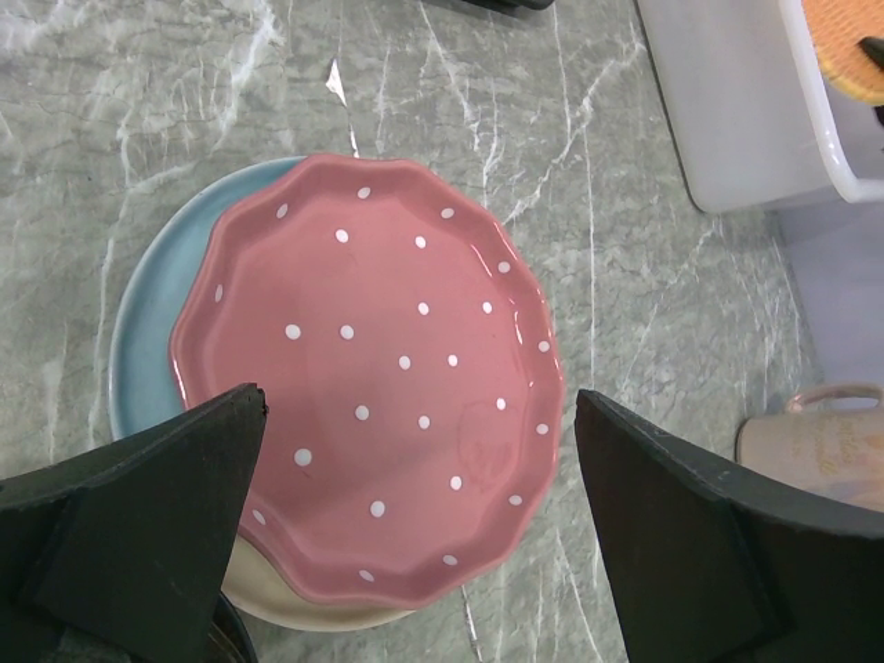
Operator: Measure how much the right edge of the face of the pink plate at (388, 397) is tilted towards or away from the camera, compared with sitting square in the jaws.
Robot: Away by 38 degrees
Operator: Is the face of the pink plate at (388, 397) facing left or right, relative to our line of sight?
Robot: Right
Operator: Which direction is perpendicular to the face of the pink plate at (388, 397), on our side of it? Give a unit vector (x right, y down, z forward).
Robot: x=0.61, y=-0.19, z=-0.77
